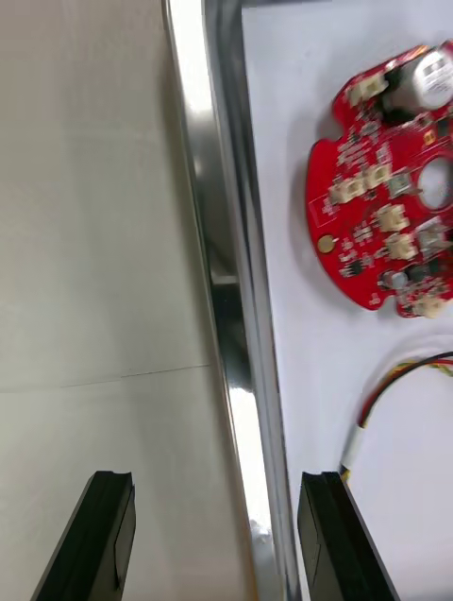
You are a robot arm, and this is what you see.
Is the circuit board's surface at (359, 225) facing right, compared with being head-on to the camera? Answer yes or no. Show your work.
Normal (right, down, forward): [0.09, 0.26, -0.96]
Result: yes
